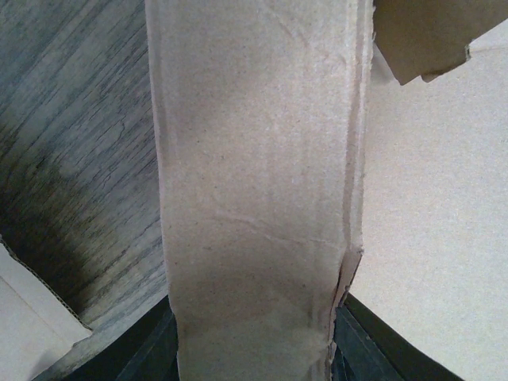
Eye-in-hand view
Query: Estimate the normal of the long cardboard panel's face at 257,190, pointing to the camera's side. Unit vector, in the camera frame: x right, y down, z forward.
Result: x=0.06, y=0.22, z=-0.97
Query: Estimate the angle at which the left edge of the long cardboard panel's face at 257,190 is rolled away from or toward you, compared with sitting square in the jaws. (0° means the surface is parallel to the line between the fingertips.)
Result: toward me by 4°
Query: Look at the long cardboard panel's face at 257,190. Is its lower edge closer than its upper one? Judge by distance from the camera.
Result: nope
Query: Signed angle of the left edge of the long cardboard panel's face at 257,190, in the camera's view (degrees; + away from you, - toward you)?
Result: -4
